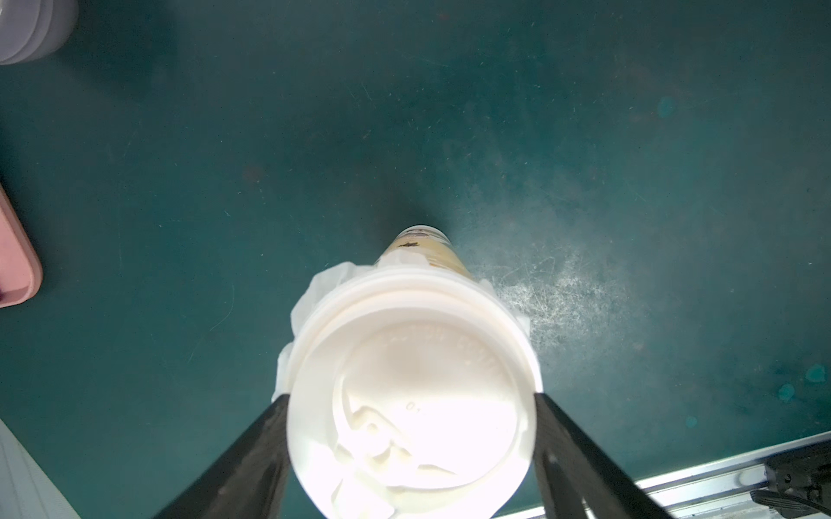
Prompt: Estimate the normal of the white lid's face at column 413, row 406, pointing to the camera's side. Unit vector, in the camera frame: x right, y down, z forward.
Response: [-0.02, 0.11, -0.99]

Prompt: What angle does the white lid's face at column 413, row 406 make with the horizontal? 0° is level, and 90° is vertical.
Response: 10°

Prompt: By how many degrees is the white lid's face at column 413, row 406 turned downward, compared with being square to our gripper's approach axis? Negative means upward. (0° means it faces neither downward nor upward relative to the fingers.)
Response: -22

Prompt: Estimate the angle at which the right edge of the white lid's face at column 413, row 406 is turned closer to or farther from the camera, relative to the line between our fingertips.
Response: Closer by 2°

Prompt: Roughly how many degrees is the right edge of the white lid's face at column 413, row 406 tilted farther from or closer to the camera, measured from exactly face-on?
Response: Closer by 1°

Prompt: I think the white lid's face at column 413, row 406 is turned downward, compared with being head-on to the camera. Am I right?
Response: Yep

